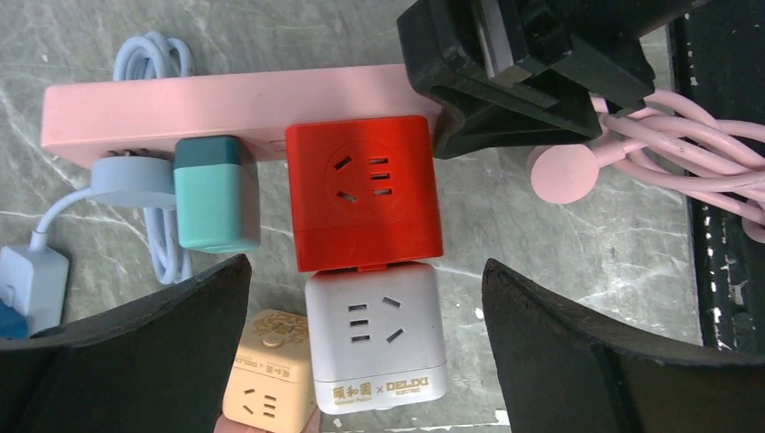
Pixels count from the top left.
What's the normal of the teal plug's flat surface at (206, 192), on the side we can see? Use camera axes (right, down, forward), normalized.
(0.10, -0.11, -0.99)

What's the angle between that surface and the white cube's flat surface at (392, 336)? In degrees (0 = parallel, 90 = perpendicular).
3 degrees

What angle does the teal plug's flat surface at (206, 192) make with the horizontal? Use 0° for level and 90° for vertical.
22 degrees

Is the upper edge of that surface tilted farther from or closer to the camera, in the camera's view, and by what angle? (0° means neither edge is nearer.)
farther from the camera by 10 degrees

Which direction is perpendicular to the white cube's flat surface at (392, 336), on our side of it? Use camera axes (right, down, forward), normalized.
(0.08, -0.07, -0.99)

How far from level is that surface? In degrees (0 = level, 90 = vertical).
19 degrees

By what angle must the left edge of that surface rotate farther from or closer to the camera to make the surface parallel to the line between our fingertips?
turn it farther from the camera by 5 degrees

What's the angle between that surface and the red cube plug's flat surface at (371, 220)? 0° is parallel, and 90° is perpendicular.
4 degrees

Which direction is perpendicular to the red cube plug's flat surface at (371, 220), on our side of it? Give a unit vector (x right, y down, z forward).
(0.09, -0.13, -0.99)

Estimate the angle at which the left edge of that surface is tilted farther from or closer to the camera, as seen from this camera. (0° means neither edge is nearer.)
closer to the camera by 3 degrees

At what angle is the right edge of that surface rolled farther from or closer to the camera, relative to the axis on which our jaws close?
farther from the camera by 5 degrees

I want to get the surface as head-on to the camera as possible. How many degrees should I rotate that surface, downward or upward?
turn it downward by 7 degrees

